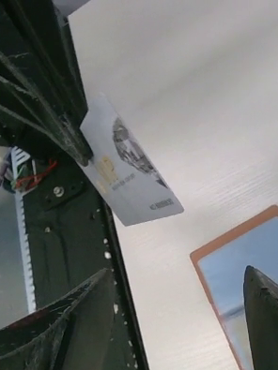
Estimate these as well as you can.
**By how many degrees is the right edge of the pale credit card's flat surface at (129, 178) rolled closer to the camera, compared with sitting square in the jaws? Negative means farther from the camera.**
45

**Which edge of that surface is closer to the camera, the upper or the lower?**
Upper

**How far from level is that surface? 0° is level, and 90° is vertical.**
59 deg

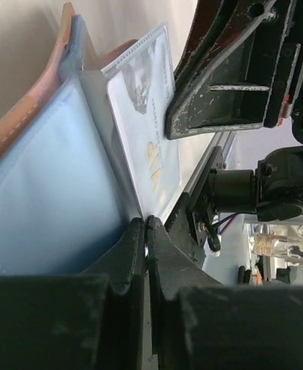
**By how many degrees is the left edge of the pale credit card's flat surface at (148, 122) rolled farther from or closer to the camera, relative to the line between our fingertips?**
66 deg closer

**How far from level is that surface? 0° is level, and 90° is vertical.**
7 deg

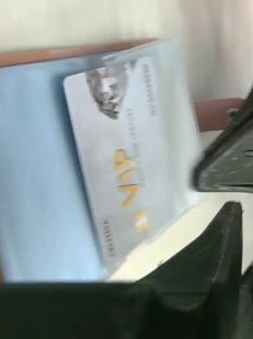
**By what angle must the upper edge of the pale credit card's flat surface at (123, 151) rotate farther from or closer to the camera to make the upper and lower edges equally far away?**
Turn it 6 deg closer to the camera

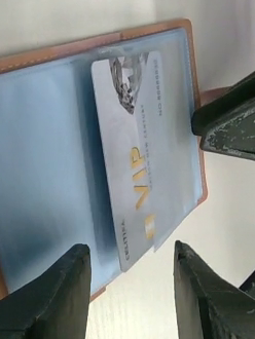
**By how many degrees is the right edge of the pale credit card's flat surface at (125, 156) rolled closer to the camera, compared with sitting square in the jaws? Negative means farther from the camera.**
-56

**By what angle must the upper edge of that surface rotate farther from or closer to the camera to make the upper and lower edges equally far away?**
Turn it 7 deg farther from the camera

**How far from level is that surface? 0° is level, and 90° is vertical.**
4 deg

